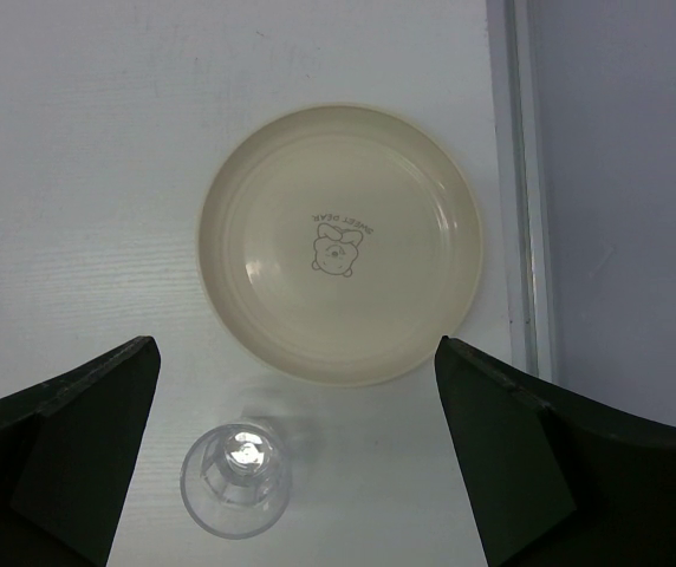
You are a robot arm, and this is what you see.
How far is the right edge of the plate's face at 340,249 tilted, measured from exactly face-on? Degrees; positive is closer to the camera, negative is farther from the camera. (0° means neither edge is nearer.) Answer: -6
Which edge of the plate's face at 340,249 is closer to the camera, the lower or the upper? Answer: the lower edge
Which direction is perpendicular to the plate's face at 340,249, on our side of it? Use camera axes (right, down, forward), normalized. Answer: [0.09, -0.09, -0.99]
